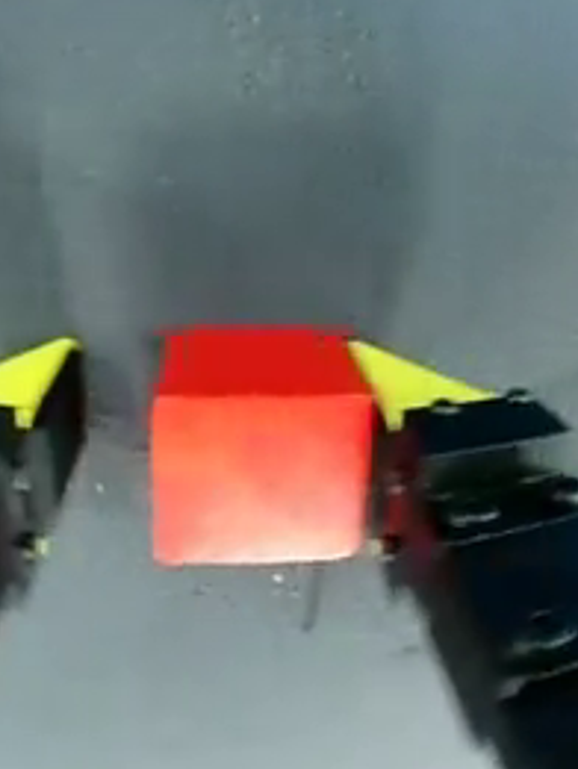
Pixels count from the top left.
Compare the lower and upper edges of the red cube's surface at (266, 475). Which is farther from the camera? the lower edge
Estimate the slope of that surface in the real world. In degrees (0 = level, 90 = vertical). 5 deg
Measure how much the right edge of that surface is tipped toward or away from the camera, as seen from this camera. 7 deg away from the camera
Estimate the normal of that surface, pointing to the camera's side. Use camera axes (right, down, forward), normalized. x=0.14, y=0.34, z=-0.93
